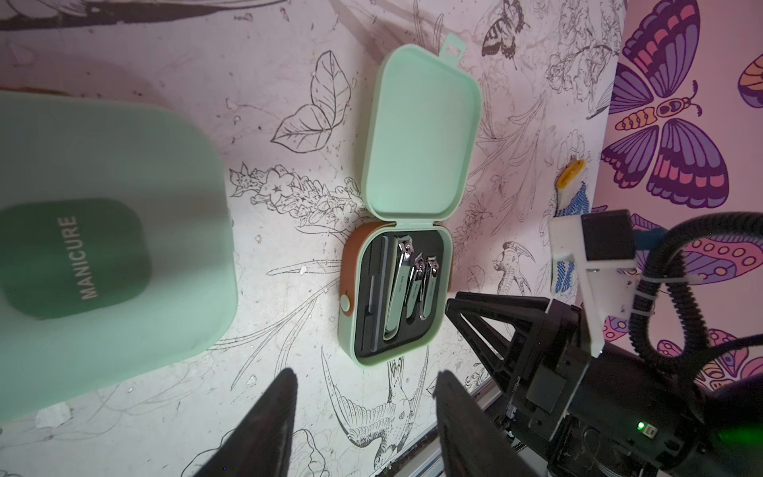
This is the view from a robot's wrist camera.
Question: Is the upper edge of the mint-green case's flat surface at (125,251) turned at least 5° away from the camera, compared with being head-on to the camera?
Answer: no

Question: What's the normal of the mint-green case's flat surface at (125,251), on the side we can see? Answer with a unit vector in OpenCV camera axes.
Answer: x=0.61, y=0.20, z=-0.76

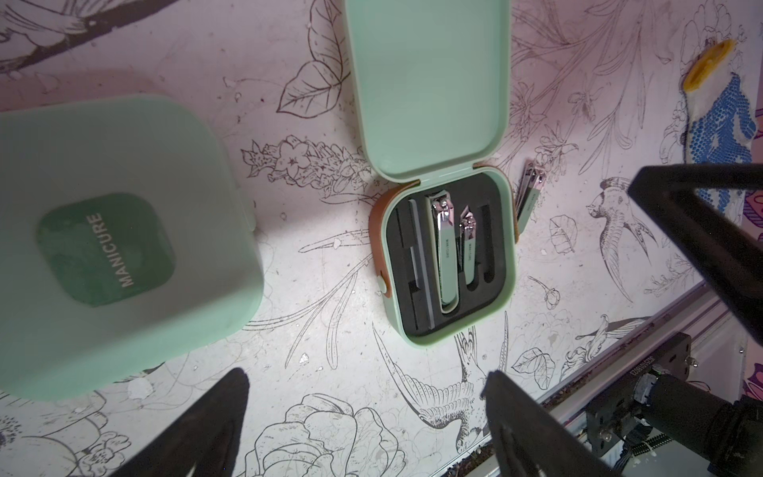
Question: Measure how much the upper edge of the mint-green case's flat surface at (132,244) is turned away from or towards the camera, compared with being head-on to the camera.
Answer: 12° towards the camera

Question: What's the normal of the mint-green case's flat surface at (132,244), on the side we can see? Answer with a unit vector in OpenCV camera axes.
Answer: x=0.40, y=0.18, z=-0.90

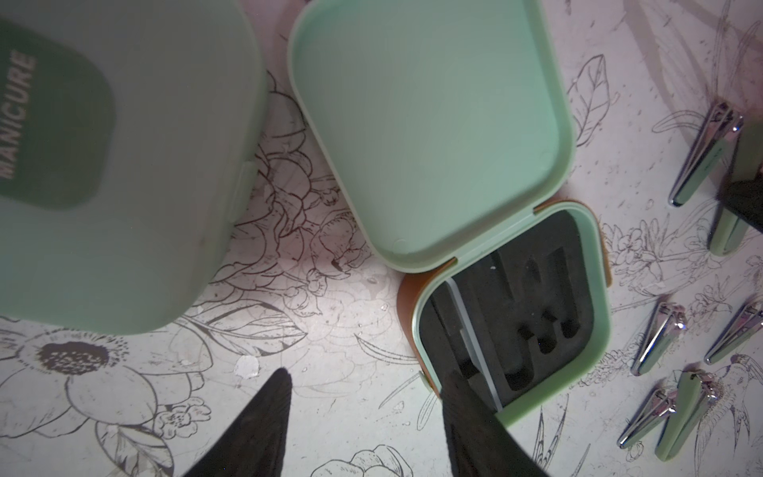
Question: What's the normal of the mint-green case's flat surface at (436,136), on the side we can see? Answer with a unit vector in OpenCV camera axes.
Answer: x=0.27, y=0.26, z=-0.93

